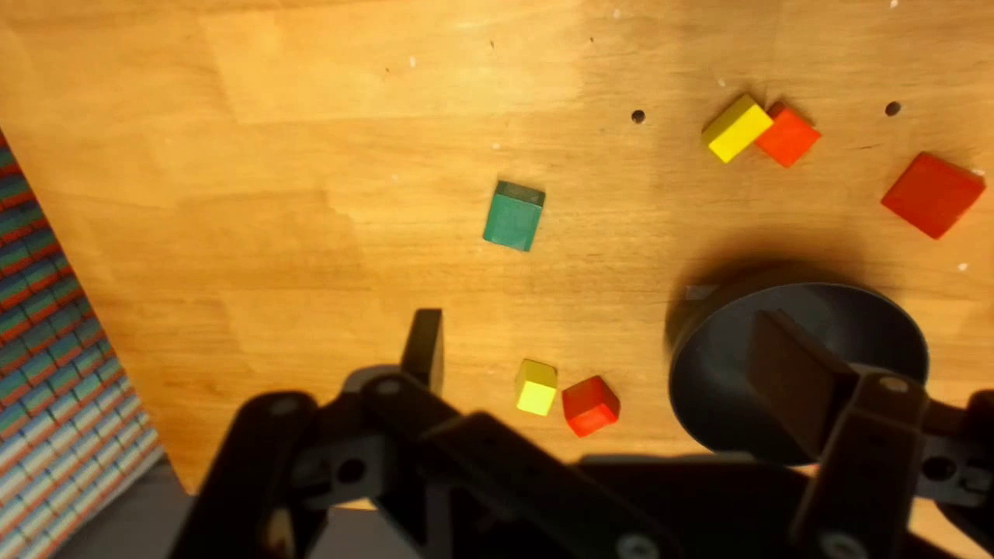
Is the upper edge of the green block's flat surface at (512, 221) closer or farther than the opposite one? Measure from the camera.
Closer
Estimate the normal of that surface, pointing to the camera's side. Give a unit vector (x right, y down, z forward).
(-0.16, 0.49, -0.86)
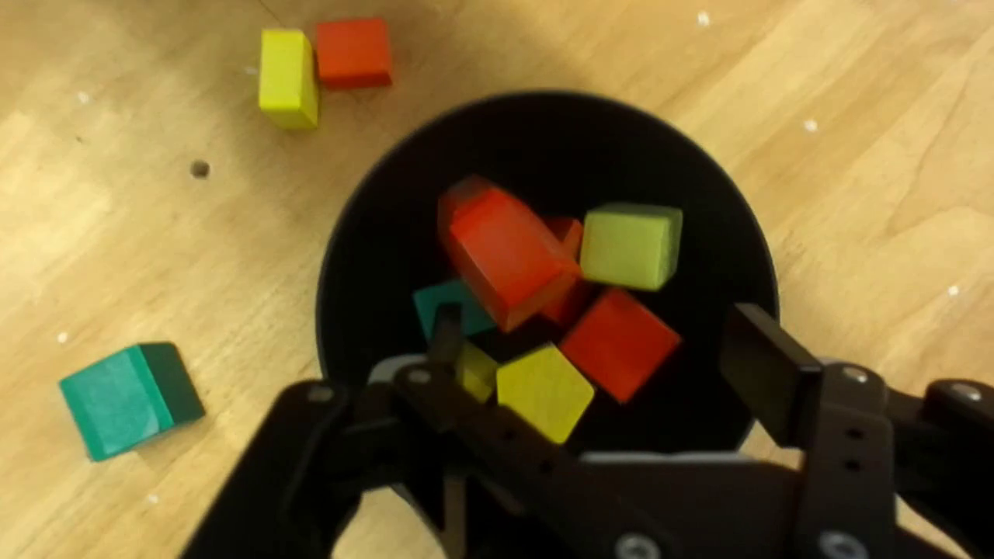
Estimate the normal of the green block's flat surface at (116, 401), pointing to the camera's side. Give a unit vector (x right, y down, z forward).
(0.01, -0.09, -1.00)
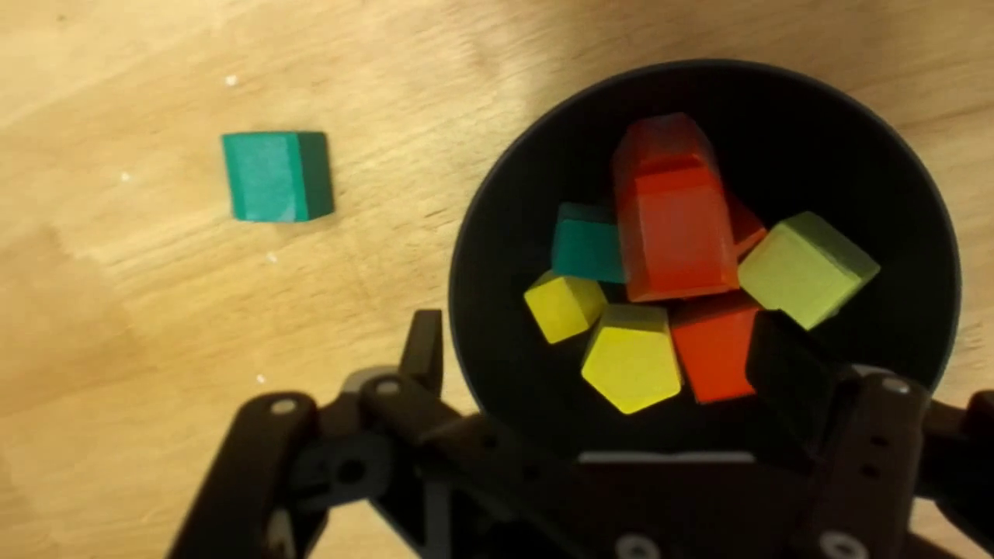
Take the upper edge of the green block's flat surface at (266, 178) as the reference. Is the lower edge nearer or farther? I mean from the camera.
Farther
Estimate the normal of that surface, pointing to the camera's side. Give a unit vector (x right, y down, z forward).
(-0.18, 0.28, -0.94)
